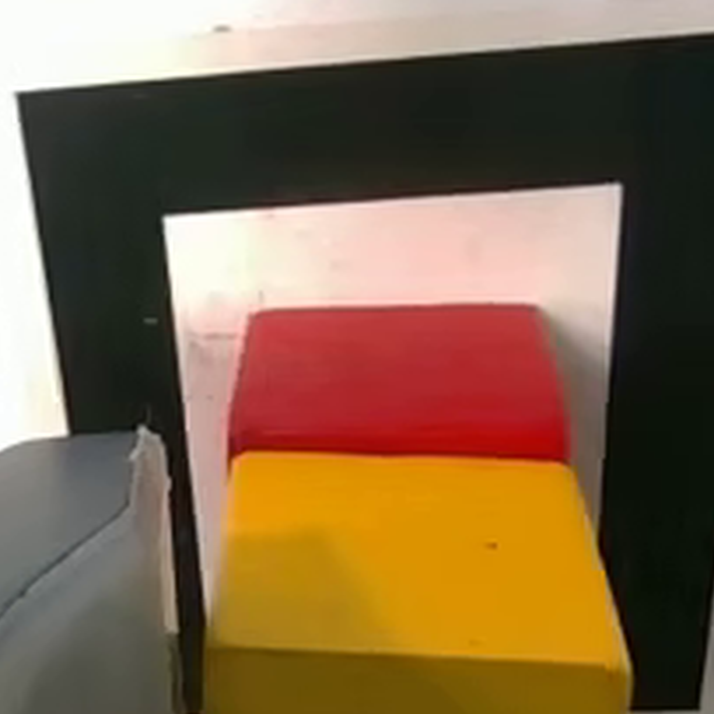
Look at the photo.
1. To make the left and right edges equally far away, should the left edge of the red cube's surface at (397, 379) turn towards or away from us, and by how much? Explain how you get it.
Normal (right, down, forward): [0.00, -0.90, -0.43]
Result: Turn it away from us by 1°
